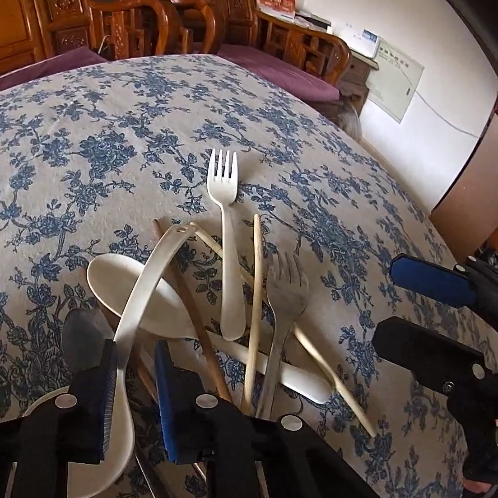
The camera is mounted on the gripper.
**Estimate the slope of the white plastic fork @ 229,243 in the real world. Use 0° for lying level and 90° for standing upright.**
4°

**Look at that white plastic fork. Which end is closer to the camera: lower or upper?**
Lower

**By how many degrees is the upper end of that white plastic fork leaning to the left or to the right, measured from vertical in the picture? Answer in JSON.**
{"direction": "left", "degrees": 5}

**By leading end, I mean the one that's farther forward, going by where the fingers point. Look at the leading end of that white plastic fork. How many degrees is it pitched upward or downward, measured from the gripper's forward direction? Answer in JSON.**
{"direction": "up", "degrees": 42}

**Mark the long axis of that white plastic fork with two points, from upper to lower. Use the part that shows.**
217,148 and 234,340

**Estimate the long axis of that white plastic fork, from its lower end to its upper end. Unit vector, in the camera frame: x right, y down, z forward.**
x=-0.10, y=-0.77, z=0.63

